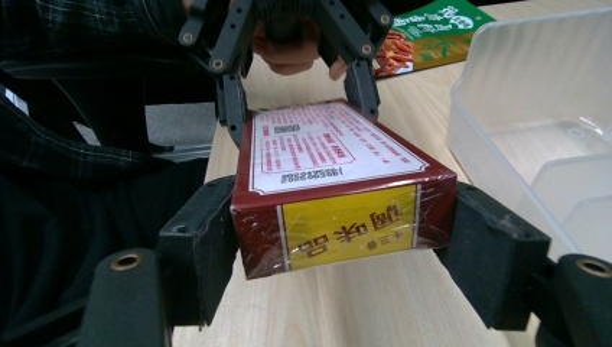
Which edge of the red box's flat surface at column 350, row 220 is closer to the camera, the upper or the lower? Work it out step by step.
Normal (right, down, forward): (0.15, 0.35, -0.93)
Result: upper
